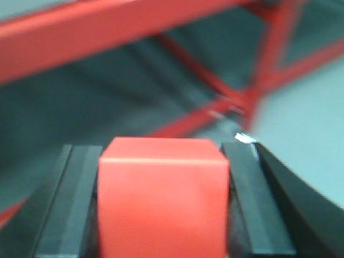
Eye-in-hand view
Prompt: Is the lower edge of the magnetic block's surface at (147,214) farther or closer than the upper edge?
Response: farther

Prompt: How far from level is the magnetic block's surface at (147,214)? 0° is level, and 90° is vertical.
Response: 54°

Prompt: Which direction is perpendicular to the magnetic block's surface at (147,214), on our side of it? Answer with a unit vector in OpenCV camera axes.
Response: [-0.02, 0.21, -0.98]

